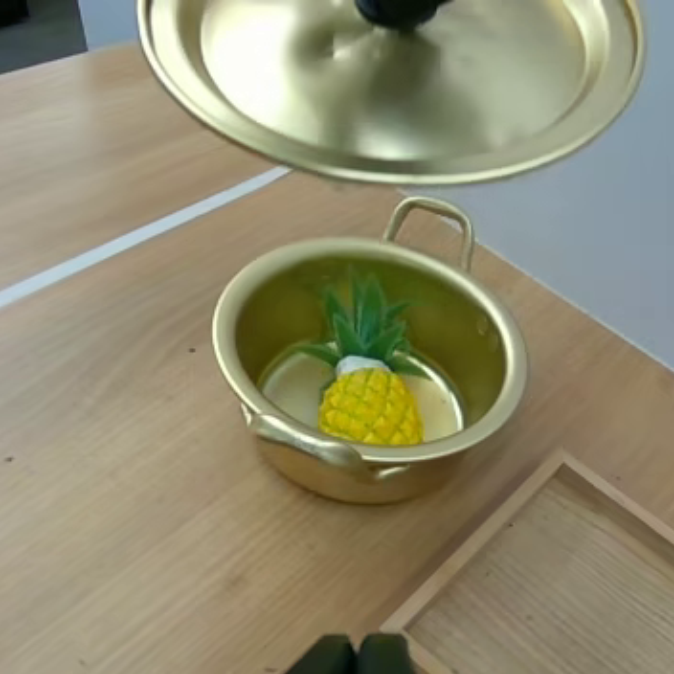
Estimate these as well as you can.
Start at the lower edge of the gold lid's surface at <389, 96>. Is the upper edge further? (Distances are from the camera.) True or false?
true

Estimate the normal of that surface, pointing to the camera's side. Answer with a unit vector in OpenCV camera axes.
x=-0.04, y=-0.52, z=-0.85

